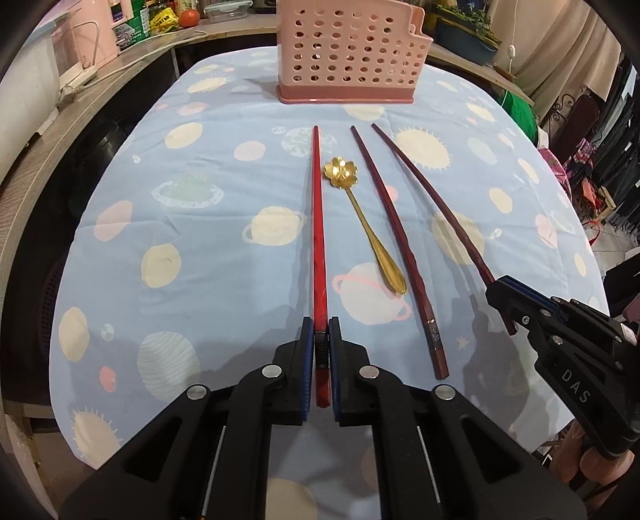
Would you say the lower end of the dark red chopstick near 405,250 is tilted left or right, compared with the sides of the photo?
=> Right
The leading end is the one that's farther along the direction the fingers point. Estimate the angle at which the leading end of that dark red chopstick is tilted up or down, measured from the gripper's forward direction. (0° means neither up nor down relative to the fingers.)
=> 49 degrees up
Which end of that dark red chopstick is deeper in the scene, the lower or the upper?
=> Upper
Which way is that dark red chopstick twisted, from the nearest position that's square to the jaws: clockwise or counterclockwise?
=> Counterclockwise
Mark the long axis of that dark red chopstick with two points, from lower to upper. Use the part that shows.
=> 443,379 and 351,126
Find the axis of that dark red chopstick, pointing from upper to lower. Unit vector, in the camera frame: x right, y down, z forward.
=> (0.19, 0.89, -0.42)
